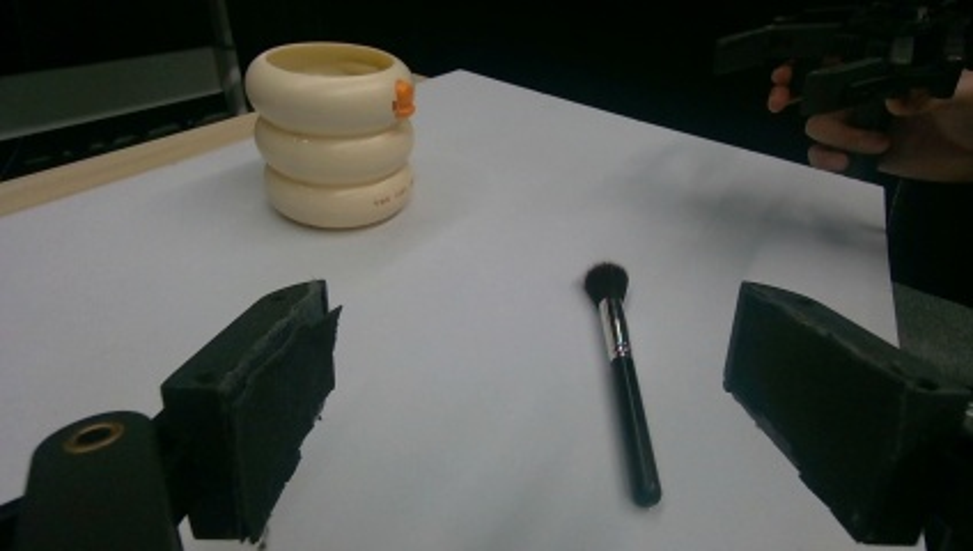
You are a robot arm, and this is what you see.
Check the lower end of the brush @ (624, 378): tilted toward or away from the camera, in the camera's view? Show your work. Ends: lower (648, 506); upper (602, 263)
Axis, upper to lower (right, down, forward): x=-0.06, y=0.64, z=-0.77
Result: toward
